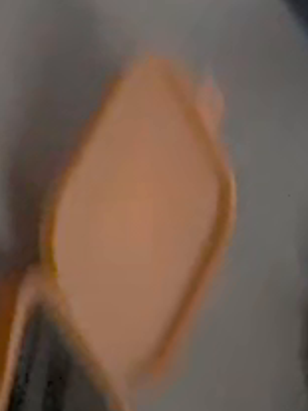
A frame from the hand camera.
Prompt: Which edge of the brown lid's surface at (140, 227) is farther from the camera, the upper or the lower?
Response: Lower

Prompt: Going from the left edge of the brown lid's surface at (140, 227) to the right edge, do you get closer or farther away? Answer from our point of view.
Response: Farther away

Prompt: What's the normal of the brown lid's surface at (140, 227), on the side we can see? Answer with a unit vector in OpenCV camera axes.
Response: x=0.87, y=0.17, z=-0.46

